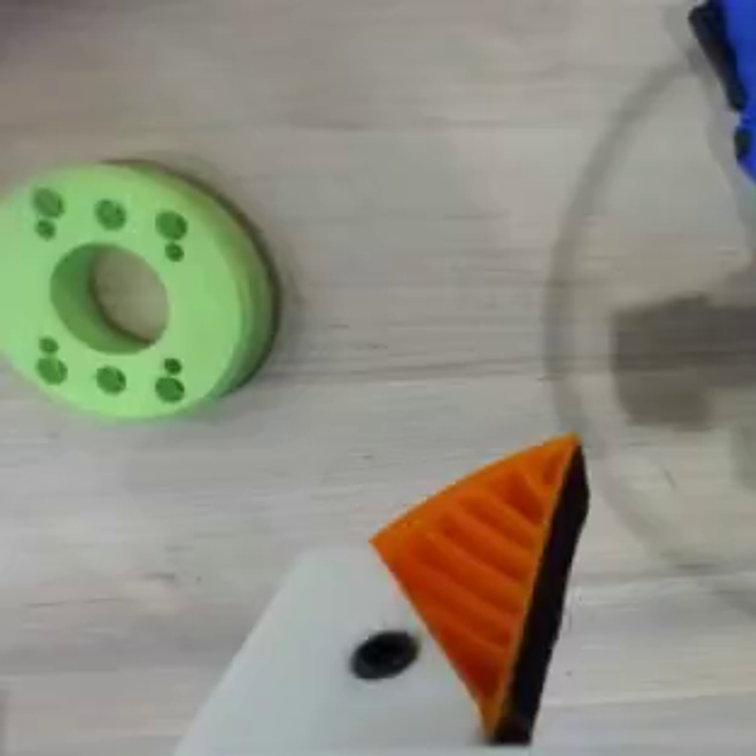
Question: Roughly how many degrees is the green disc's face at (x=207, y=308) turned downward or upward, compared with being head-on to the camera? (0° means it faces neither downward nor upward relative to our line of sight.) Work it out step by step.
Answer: Normal (right, down, forward): [-0.34, 0.22, -0.91]
Result: 10 degrees downward

